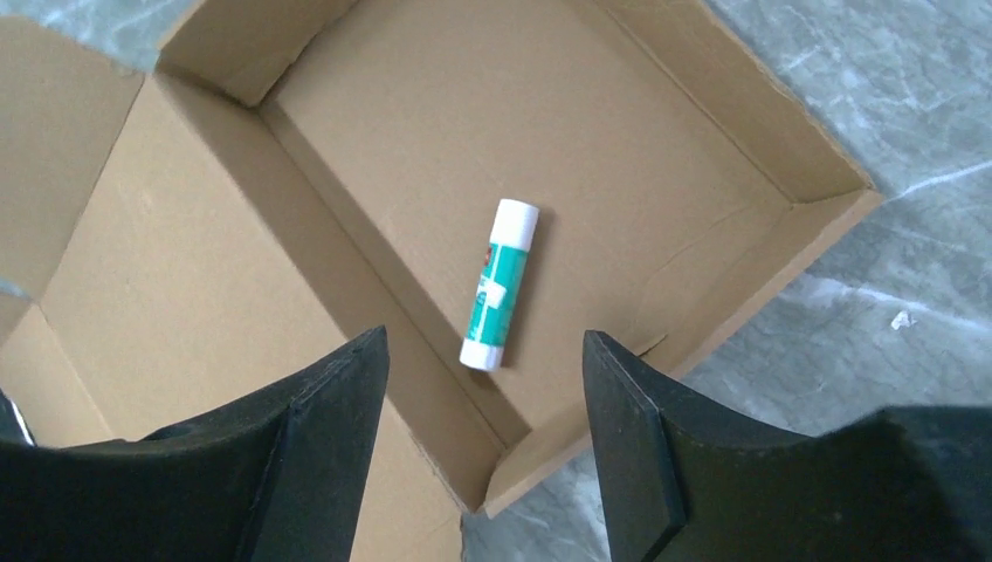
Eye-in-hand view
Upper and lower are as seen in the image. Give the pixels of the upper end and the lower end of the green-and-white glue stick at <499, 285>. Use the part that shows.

<522, 202> and <476, 368>

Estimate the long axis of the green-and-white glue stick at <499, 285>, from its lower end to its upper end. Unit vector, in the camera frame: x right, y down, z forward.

(0.26, -0.96, -0.03)

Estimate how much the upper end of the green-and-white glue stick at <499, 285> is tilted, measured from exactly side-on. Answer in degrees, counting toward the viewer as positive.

2

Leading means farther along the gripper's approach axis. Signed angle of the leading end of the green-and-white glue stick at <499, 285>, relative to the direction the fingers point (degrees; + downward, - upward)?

-41

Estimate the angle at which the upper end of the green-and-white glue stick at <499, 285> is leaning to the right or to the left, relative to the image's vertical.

to the right by 15 degrees

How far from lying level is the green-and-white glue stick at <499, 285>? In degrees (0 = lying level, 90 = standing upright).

1 degree

